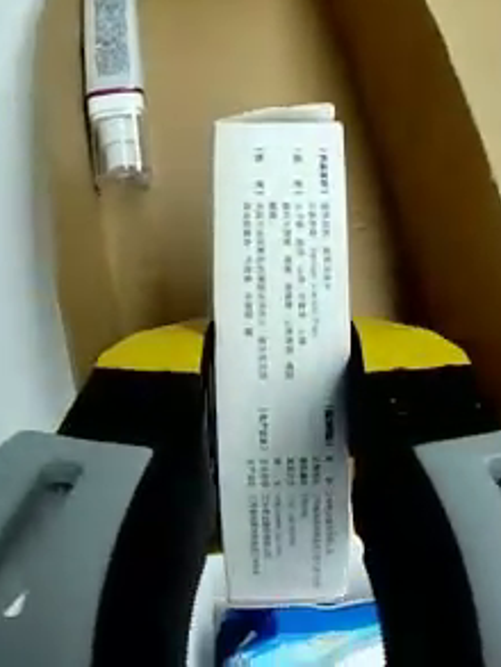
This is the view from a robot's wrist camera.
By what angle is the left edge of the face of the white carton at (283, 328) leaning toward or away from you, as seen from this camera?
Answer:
Toward by 5 degrees.
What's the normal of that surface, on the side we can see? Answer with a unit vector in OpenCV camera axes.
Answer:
x=0.02, y=0.11, z=-0.99
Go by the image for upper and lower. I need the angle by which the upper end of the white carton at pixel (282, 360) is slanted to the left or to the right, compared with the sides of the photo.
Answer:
Left by 2 degrees.
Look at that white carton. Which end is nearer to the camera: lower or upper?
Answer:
Upper.
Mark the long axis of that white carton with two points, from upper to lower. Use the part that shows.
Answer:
(275, 106) and (289, 604)
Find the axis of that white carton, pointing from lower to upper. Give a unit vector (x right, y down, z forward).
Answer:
x=-0.02, y=-0.99, z=-0.11
